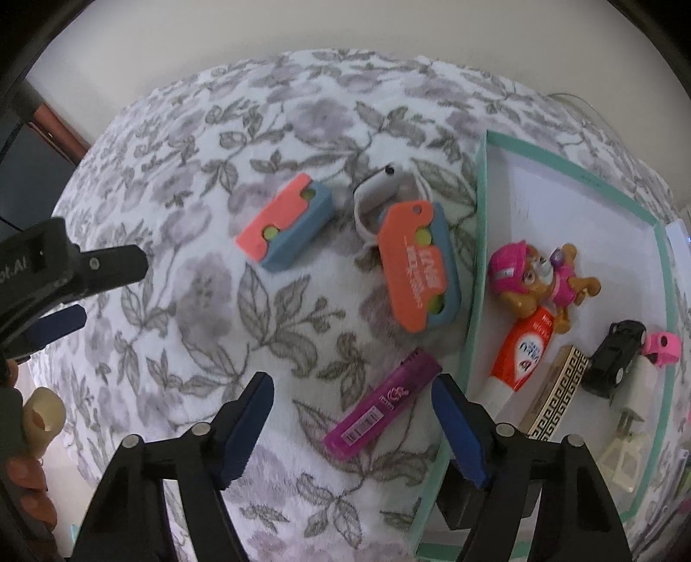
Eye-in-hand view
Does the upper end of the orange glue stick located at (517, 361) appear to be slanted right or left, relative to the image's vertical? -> Right
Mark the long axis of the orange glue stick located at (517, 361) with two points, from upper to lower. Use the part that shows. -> (546, 309) and (483, 410)
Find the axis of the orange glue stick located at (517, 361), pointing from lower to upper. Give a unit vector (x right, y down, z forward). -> (0.61, -0.79, 0.07)
